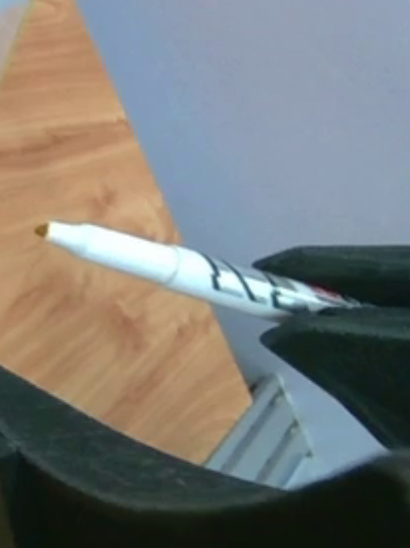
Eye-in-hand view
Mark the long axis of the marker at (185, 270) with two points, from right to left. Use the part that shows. (358, 320) and (36, 227)
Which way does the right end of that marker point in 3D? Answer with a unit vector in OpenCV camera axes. (0.79, 0.24, 0.56)
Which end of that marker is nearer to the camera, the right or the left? Left.
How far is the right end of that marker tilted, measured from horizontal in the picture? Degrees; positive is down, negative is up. 16
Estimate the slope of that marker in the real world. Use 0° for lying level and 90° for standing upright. 27 deg.
